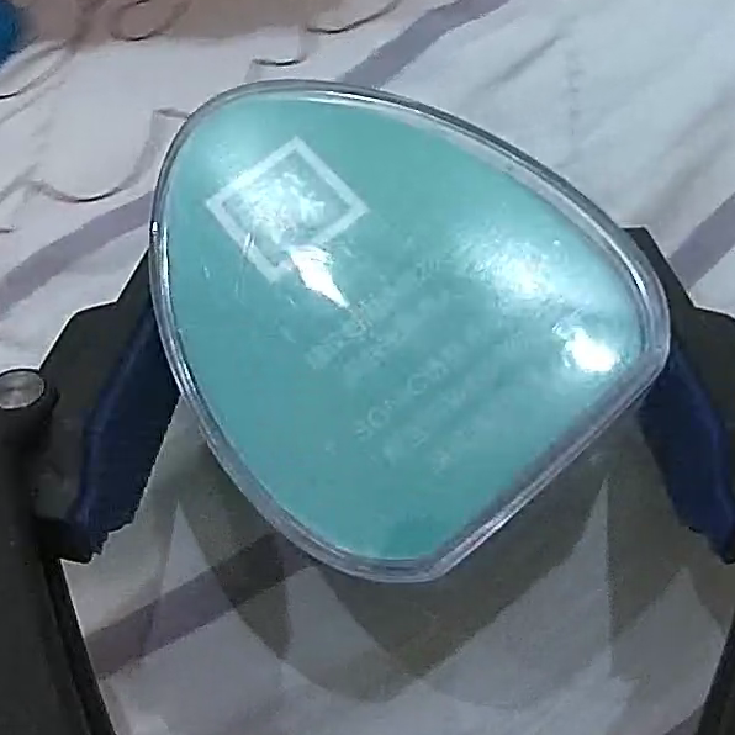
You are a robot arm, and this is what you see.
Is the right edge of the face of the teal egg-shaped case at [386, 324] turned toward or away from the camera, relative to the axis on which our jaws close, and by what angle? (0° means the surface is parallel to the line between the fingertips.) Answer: toward the camera by 7 degrees
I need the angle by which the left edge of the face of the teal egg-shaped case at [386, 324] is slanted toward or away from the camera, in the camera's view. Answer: away from the camera by 8 degrees
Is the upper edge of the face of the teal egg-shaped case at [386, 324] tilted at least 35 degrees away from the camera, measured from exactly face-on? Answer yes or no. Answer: no
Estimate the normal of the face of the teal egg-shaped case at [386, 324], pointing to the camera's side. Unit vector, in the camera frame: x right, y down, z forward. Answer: (-0.15, -0.30, -0.94)
